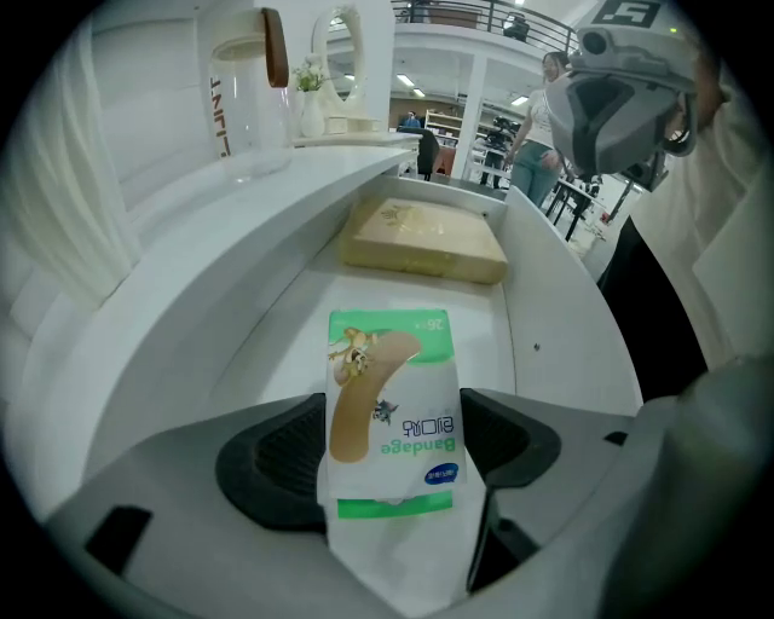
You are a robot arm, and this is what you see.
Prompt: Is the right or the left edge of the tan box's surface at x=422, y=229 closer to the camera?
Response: Left.

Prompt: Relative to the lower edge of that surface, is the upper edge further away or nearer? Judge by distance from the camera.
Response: Further away.

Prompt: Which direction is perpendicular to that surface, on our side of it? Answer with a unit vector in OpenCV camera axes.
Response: x=0.08, y=-0.58, z=-0.81

